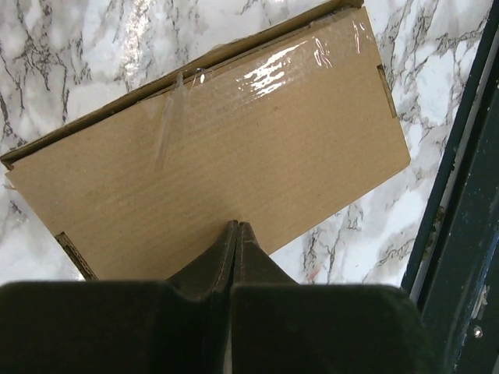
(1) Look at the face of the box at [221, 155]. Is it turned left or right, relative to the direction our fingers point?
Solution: right
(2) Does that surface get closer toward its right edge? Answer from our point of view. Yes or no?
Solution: no
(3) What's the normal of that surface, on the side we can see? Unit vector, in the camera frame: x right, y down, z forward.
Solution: [0.28, 0.15, -0.95]
